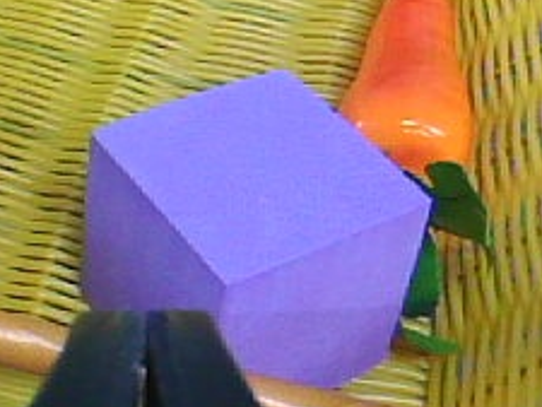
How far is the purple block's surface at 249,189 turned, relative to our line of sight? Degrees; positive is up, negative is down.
47
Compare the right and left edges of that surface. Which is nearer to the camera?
left
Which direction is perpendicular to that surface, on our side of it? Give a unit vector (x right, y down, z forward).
x=0.12, y=-0.72, z=-0.68
